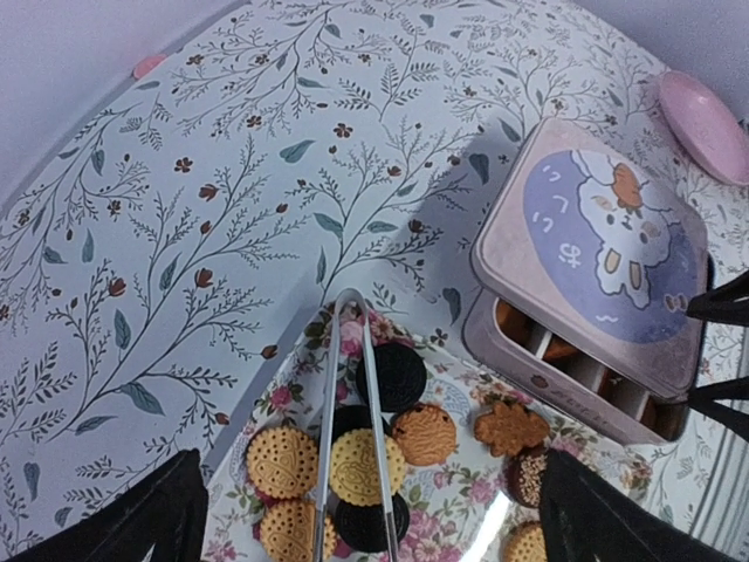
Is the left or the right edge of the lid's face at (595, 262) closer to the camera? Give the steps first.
Normal (right, down, forward): [0.10, -0.39, -0.92]
Result: left
